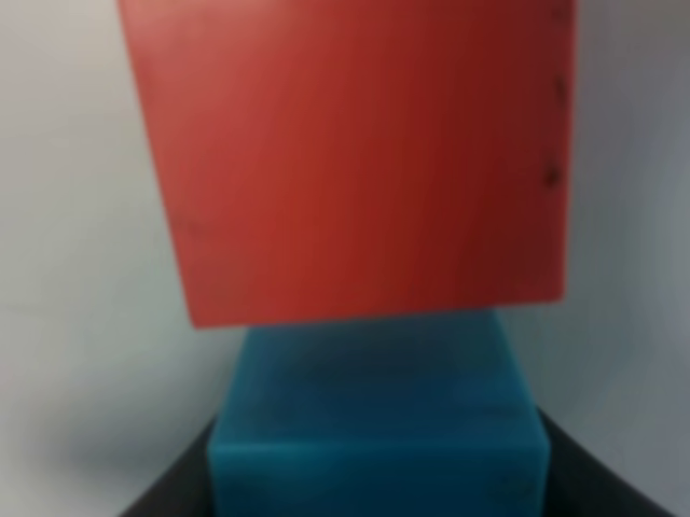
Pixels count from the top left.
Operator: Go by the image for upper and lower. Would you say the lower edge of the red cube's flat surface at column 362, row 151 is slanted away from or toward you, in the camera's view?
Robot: away
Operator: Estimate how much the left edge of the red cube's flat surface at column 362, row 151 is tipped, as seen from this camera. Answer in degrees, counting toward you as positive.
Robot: 1
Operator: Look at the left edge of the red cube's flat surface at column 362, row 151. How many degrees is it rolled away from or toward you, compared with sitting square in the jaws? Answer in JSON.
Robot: {"direction": "away", "degrees": 2}
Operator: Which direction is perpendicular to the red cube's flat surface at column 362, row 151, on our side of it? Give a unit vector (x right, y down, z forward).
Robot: x=-0.01, y=0.37, z=-0.93
